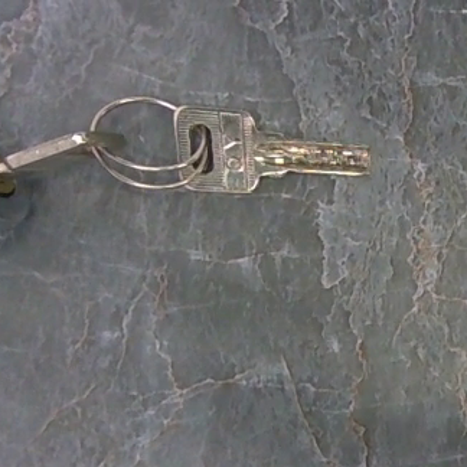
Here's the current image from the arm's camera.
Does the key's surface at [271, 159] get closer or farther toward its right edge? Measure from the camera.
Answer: closer
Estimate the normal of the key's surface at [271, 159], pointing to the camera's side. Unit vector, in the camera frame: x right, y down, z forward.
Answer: x=-0.19, y=0.05, z=-0.98
